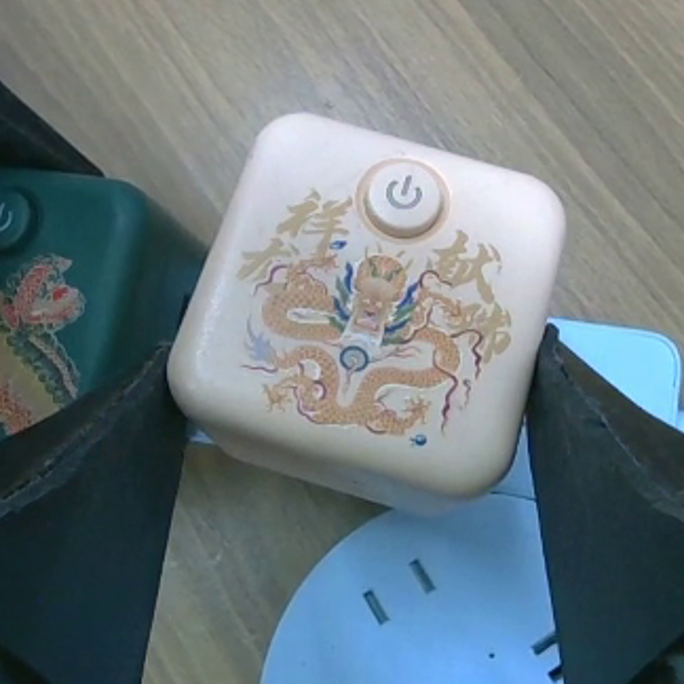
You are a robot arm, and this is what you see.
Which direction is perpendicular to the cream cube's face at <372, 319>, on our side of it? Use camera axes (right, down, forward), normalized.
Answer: (-0.03, -0.17, -0.99)
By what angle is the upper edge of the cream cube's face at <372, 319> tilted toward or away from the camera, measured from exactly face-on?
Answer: 11 degrees away.
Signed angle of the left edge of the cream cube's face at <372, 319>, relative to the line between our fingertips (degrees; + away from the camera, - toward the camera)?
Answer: -2
